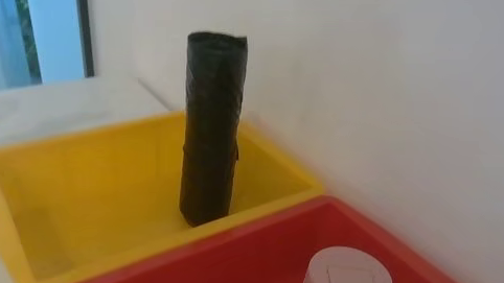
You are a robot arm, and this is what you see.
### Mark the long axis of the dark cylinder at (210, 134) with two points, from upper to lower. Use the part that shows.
(219, 33) and (202, 225)

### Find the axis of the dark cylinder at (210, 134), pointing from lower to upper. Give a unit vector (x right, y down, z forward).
x=0.13, y=-0.87, z=-0.47

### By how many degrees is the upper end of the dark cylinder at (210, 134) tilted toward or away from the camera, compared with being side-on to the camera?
29° toward

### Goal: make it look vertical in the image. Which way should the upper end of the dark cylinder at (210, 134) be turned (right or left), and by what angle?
Turn it 5° left

